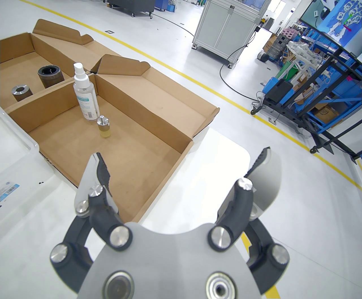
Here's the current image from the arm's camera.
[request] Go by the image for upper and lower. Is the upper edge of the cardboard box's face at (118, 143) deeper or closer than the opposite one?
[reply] Deeper.
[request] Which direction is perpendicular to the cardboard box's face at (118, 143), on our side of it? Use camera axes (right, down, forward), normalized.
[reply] [0.29, -0.51, -0.81]
